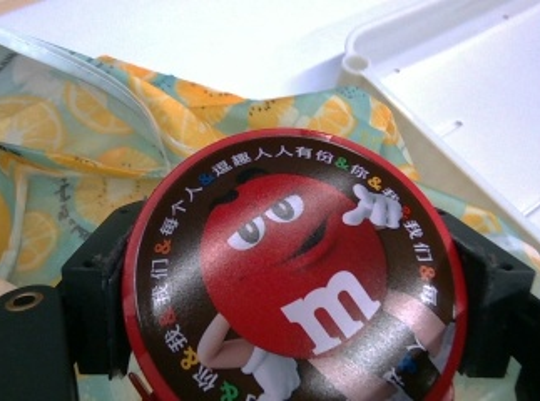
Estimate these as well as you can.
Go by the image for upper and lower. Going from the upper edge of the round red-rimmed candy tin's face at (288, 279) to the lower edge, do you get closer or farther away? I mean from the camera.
closer
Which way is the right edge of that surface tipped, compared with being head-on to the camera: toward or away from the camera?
away
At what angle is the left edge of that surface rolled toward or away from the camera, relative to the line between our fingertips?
2° toward
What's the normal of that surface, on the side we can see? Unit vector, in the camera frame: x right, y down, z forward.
[0.10, -0.37, -0.92]
